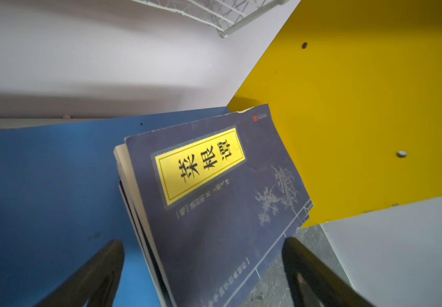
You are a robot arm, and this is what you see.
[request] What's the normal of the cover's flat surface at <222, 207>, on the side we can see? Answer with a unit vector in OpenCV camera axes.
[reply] (0.65, -0.27, -0.72)
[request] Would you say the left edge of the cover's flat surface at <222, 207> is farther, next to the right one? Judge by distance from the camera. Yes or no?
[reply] No.
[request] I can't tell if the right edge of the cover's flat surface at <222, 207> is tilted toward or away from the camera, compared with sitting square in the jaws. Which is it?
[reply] Away.
